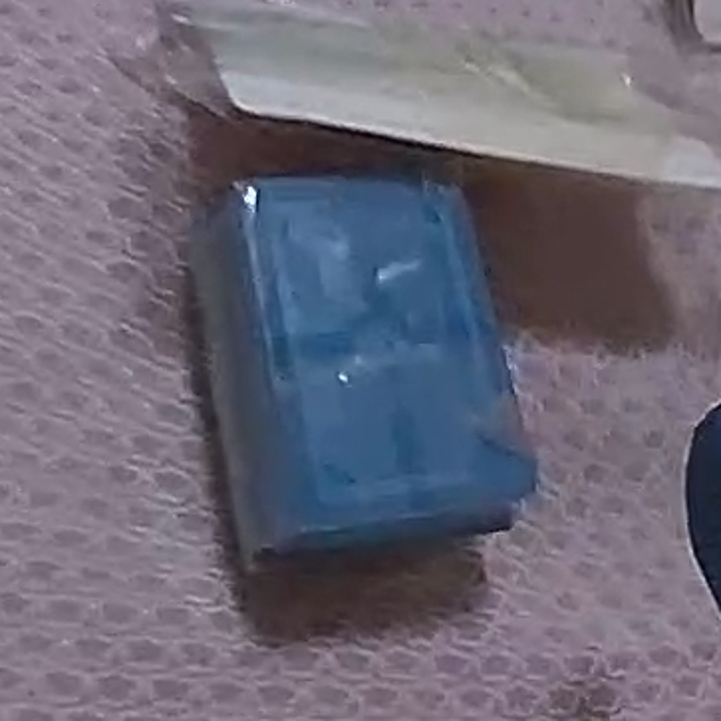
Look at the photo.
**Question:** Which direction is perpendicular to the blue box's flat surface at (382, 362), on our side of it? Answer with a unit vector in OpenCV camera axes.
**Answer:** [0.31, -0.31, -0.90]

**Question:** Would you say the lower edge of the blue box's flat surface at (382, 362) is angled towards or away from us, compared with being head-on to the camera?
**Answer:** towards

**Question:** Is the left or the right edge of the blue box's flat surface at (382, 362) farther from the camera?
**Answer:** right

